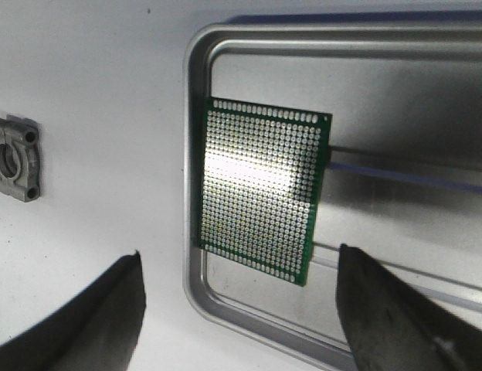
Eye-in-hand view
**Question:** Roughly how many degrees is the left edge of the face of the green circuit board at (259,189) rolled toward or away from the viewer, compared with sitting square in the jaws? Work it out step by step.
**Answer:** Normal (right, down, forward): x=-0.48, y=0.26, z=-0.84
Line between the fingertips: x=1.00, y=-0.02, z=0.01
Result: 30 degrees away

